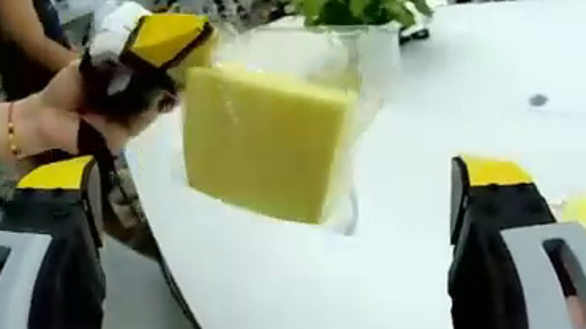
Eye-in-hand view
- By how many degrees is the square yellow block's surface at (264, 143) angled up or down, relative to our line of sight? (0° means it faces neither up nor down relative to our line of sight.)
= Down by 16 deg
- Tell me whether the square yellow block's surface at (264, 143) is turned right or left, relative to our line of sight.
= Left
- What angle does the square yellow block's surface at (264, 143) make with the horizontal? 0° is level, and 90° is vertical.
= 68 deg
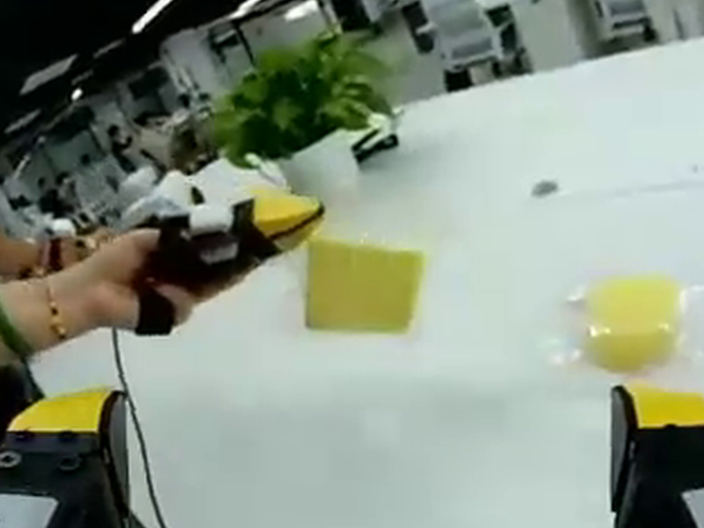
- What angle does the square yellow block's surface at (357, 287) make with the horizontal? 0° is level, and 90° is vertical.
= 74 deg
